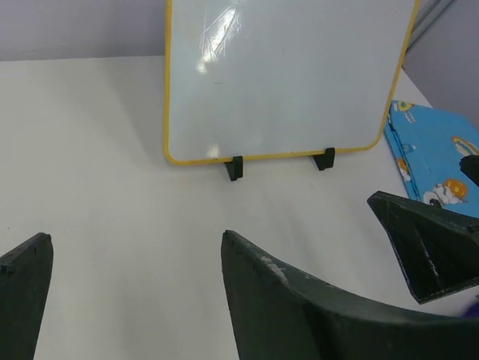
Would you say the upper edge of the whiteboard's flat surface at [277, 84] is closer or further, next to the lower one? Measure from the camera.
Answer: Closer.
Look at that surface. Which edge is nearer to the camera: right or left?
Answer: Left.
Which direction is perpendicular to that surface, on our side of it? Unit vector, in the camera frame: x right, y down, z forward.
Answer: (0.45, 0.35, -0.82)
